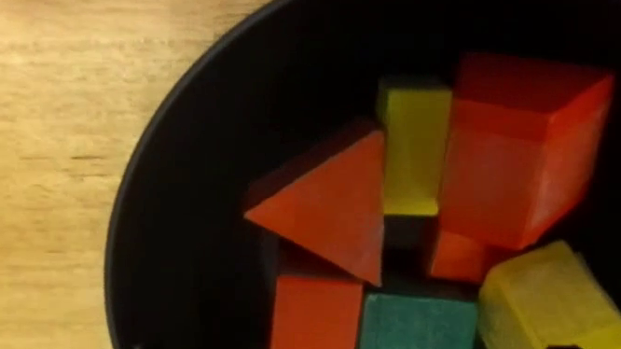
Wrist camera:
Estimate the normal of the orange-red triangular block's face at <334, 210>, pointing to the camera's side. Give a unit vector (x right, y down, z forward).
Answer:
(0.11, 0.19, -0.98)
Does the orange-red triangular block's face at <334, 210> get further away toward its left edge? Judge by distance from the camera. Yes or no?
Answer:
no
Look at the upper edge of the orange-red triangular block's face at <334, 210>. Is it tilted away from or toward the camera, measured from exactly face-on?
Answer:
toward
